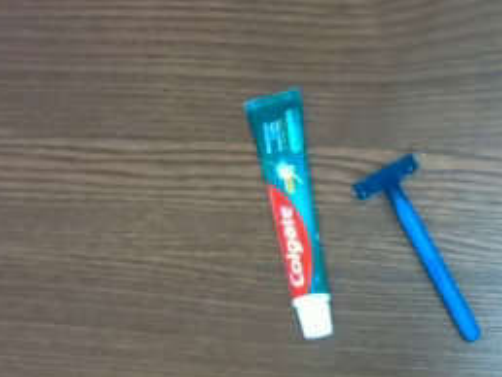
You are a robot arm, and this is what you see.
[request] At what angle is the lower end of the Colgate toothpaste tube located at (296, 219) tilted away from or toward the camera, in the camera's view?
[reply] Toward the camera by 21 degrees.
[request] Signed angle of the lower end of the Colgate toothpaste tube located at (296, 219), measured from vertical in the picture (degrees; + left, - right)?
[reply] -12
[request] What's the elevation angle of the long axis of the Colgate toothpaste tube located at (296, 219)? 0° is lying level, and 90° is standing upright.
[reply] 5 degrees.
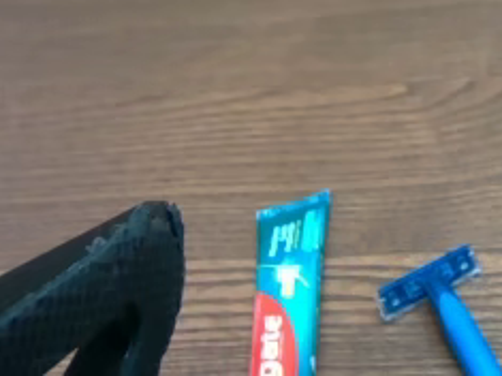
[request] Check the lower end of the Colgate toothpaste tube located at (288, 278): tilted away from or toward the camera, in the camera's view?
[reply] Toward the camera.
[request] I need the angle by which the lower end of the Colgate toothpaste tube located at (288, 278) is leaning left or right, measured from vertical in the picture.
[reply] Left by 5 degrees.
